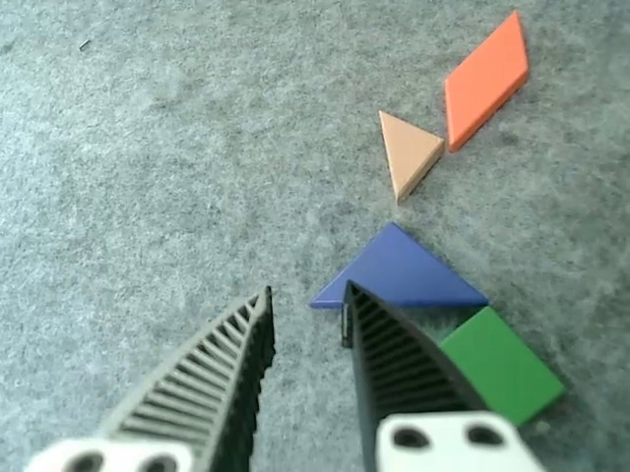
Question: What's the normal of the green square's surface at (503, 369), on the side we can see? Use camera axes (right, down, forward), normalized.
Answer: (-0.25, -0.30, -0.92)

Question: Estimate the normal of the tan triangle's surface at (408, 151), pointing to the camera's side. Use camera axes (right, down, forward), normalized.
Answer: (-0.27, -0.29, -0.92)

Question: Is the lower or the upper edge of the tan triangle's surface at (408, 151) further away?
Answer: upper

